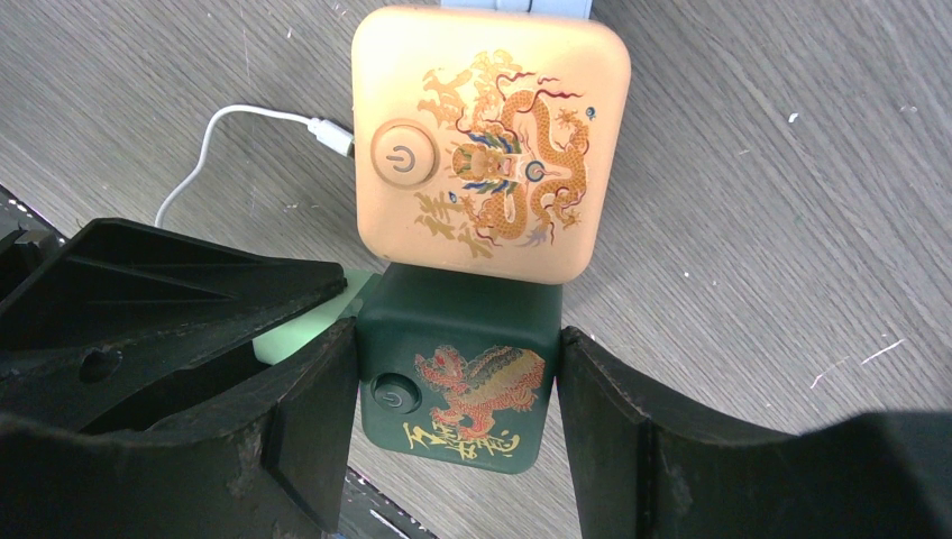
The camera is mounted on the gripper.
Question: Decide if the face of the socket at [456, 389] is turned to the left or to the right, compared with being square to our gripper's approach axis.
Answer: Left

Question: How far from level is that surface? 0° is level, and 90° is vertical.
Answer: 2 degrees

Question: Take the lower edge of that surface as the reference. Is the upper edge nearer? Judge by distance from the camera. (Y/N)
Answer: Y

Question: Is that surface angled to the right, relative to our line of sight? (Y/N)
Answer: N

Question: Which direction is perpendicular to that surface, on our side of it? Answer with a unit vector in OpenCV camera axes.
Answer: x=-0.16, y=0.46, z=-0.88

